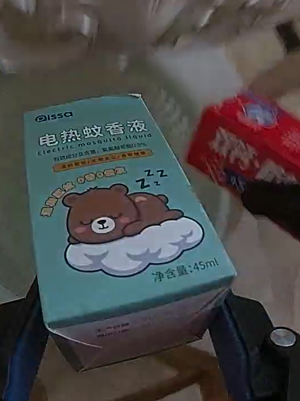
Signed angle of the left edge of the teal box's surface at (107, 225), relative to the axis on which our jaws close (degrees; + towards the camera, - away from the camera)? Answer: -2
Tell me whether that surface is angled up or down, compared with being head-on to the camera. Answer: up
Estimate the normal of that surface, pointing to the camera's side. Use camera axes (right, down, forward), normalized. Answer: x=0.03, y=-0.63, z=-0.77
